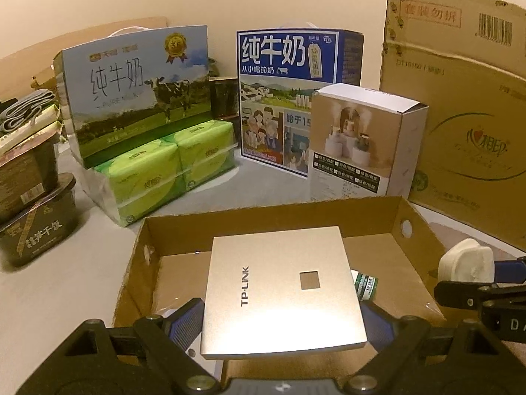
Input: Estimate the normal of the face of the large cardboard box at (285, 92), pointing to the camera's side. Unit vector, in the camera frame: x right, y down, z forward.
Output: x=-0.64, y=0.41, z=-0.65
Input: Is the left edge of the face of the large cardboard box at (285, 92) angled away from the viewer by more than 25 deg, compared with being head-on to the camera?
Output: yes
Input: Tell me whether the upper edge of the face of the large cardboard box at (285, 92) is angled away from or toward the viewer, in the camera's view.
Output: toward the viewer
